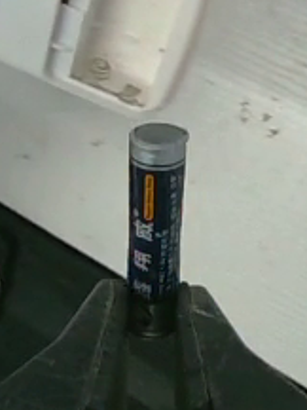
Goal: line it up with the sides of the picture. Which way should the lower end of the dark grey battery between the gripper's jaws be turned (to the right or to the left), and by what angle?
Turn it 3° right

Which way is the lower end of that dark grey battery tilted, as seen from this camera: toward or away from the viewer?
Away

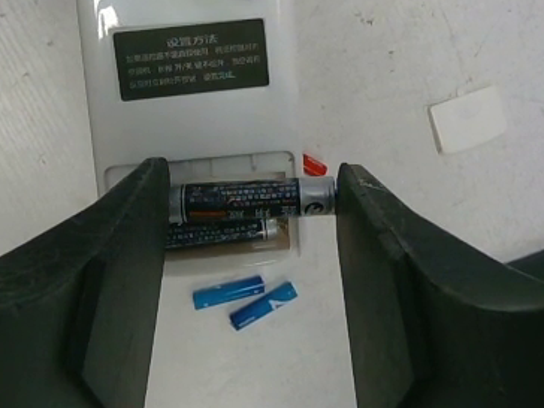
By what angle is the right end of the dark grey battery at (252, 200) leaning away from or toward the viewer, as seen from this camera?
0°

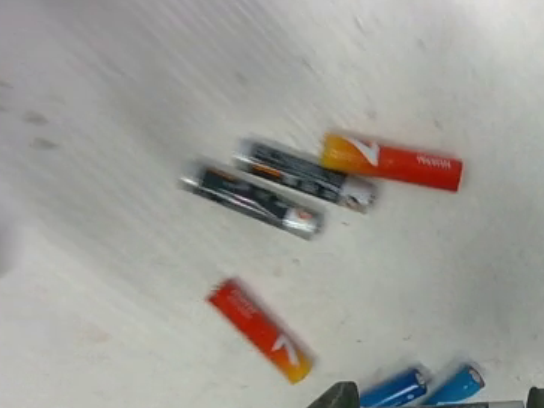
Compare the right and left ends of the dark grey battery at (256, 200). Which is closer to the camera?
Right

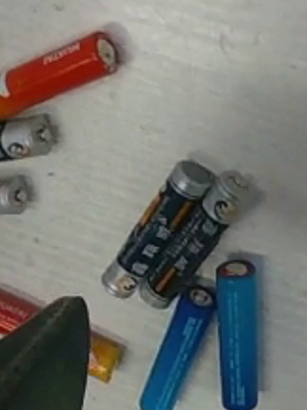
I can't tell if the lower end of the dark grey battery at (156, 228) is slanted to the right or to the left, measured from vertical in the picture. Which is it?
Left

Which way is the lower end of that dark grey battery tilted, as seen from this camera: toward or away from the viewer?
Away

